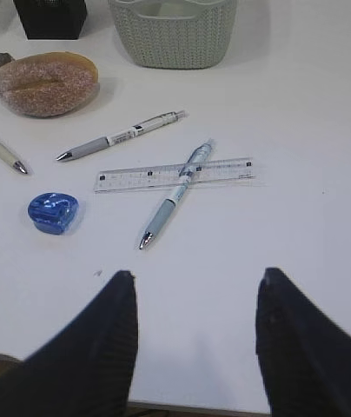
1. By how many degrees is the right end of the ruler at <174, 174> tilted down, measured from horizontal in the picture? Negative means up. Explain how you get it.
Ends: right <254, 166>; left <93, 183>
Result: -6
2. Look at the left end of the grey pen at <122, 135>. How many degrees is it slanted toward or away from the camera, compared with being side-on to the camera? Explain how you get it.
Ends: left <56, 161>; right <185, 111>
Axis, right to left (right, down, forward): [-0.89, 0.41, -0.22]
Result: 11° toward.
